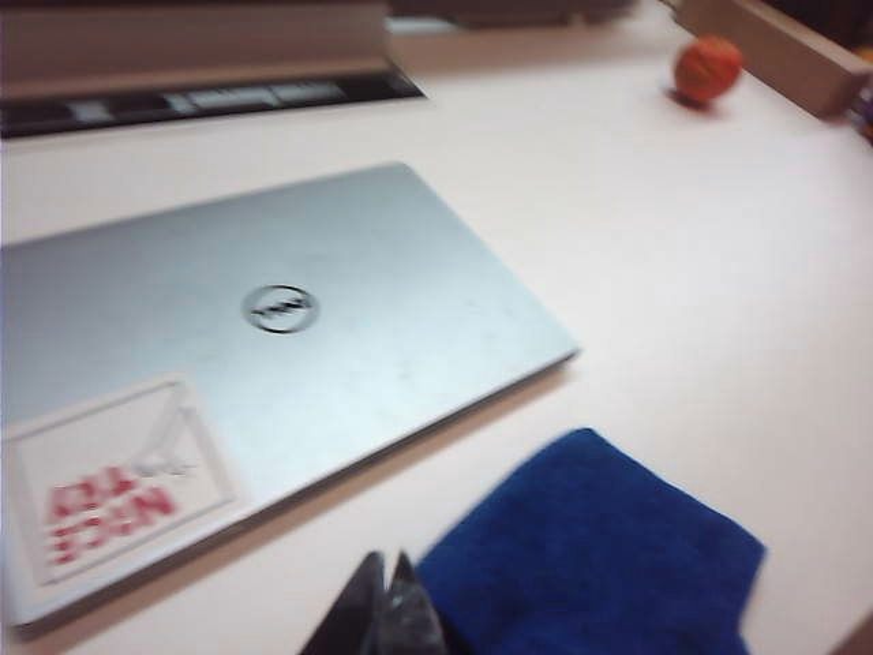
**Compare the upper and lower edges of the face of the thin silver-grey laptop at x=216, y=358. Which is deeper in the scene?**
The upper edge

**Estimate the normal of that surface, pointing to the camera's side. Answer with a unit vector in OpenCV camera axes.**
(0.20, -0.66, -0.72)

